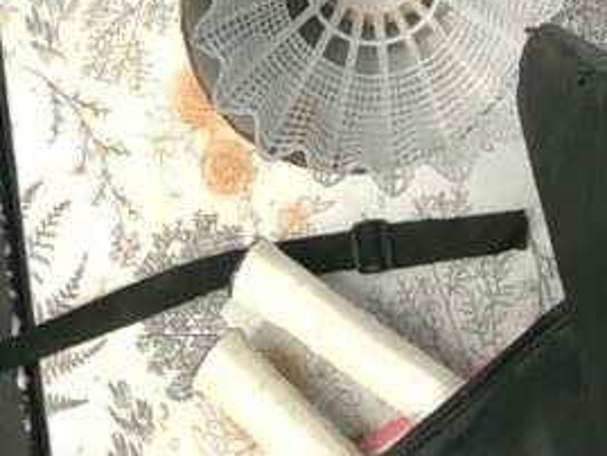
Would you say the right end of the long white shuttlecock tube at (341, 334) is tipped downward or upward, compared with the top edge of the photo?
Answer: downward
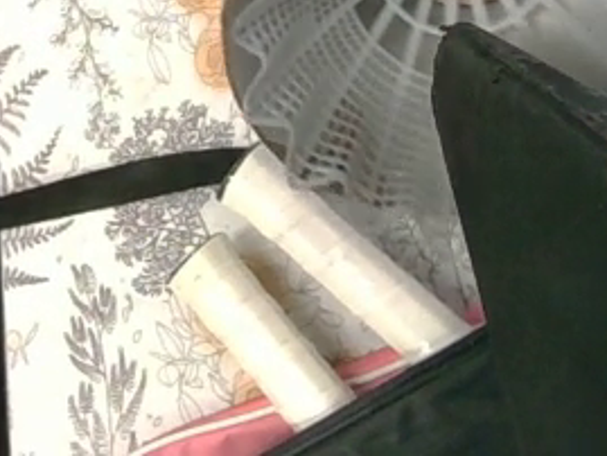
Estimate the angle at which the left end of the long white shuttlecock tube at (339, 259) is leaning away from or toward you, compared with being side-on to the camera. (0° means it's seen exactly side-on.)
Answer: away from me by 1°
